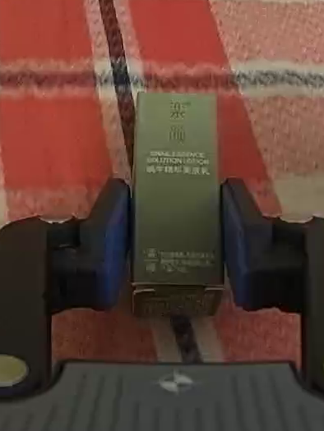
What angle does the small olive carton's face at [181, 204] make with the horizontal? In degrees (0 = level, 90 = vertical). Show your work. Normal (right, down, forward): [0.01, -0.51, -0.86]
Up: [0.22, -0.44, -0.87]
Result: 12 degrees.
